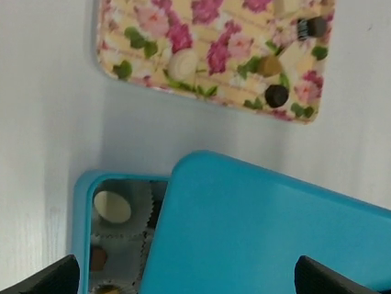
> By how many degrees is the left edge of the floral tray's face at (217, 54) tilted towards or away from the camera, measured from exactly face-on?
33 degrees towards
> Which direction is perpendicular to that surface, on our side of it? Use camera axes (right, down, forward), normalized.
[0.49, 0.01, -0.87]
